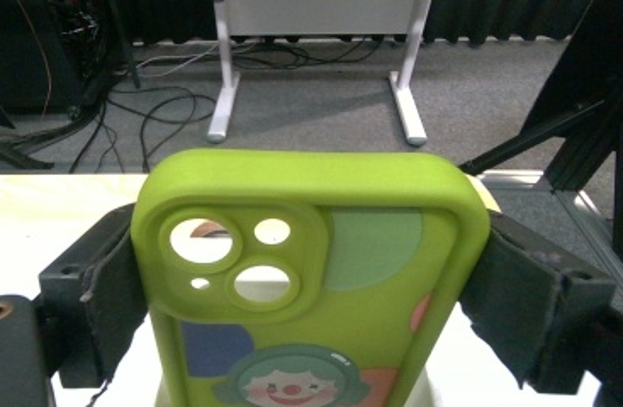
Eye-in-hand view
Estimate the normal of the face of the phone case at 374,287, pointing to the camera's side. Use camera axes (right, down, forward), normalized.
x=0.13, y=0.51, z=-0.85
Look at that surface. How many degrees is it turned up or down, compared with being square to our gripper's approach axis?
Down by 13°.
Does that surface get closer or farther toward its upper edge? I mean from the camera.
Closer.
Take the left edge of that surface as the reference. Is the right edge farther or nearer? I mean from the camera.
Farther.
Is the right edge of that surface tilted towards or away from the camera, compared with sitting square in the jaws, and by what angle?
Away from the camera by 1°.
